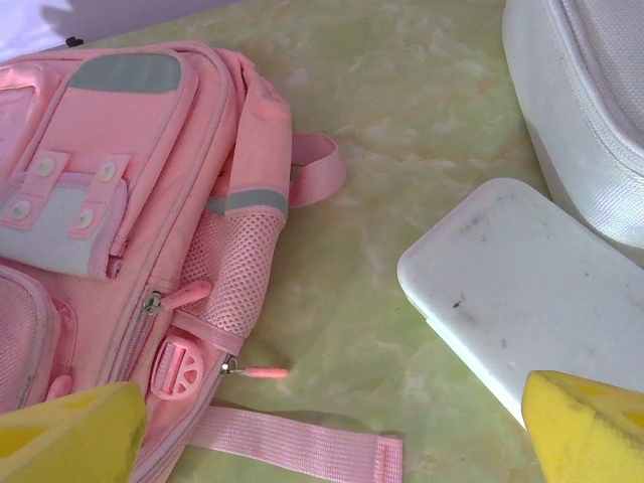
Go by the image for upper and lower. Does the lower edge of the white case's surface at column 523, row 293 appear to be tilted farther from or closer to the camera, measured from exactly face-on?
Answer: closer
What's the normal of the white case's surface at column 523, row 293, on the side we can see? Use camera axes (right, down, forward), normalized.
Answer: (-0.30, -0.36, -0.88)
